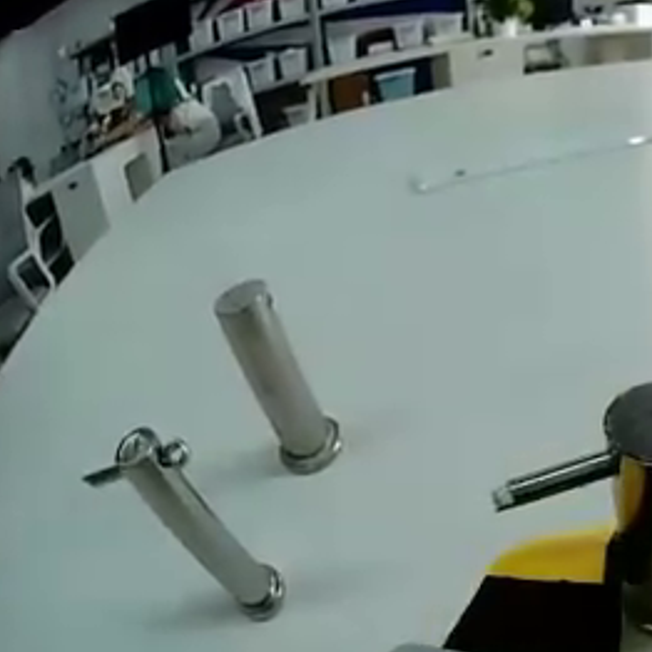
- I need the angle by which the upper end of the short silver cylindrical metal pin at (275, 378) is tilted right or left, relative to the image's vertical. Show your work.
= Ends: upper (233, 287); lower (324, 466)
Result: Left by 27 deg.
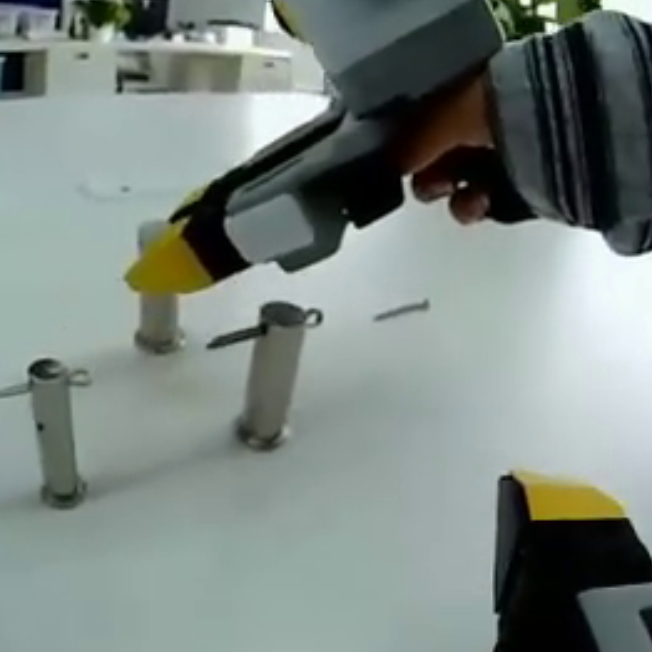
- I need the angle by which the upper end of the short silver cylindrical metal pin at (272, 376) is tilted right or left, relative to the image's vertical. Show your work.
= Ends: upper (287, 302); lower (255, 449)
Result: Right by 12 deg.
